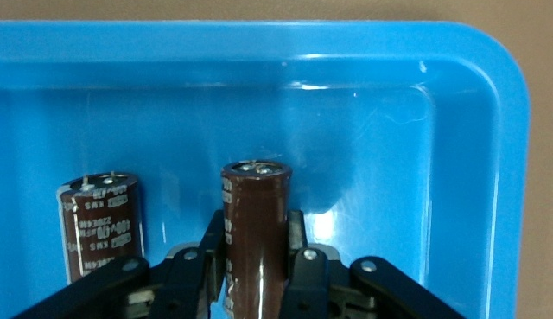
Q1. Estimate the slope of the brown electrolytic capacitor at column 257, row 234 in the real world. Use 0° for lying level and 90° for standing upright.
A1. 1°

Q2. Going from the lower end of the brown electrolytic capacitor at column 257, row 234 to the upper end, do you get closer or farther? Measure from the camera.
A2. closer

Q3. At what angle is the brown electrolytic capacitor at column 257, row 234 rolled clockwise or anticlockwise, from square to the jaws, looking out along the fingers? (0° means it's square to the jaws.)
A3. 1° clockwise

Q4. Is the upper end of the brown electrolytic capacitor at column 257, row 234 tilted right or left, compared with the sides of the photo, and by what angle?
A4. 0°

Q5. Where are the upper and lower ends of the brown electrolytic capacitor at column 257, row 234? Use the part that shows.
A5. column 256, row 161 and column 257, row 318

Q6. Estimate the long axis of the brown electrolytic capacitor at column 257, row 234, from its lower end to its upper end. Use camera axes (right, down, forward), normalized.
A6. x=0.00, y=-0.98, z=-0.21

